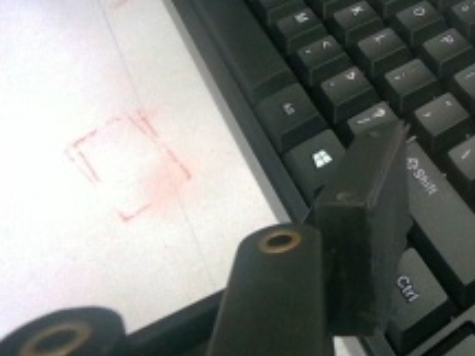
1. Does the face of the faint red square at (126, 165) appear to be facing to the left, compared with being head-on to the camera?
yep
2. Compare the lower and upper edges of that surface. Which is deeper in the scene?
upper
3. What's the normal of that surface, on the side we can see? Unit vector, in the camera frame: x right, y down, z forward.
x=-0.34, y=-0.52, z=-0.78
